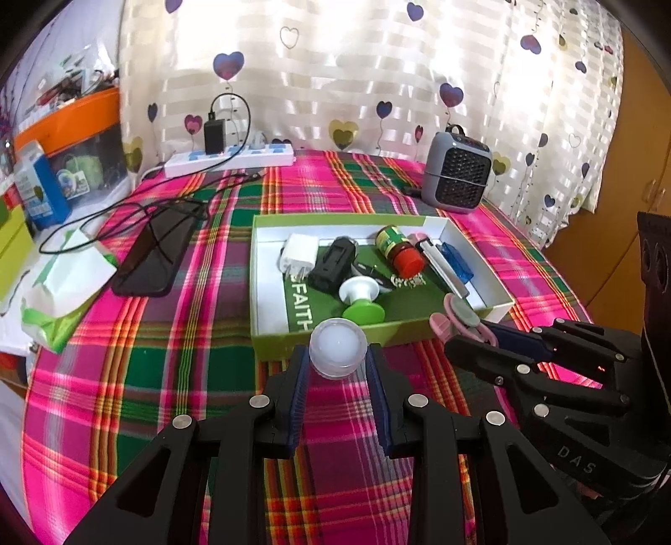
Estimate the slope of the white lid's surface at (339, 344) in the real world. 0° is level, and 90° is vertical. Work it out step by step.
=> Normal (right, down, forward): (0.20, -0.57, -0.80)
Up: (0.13, -0.72, -0.68)
Result: 12°
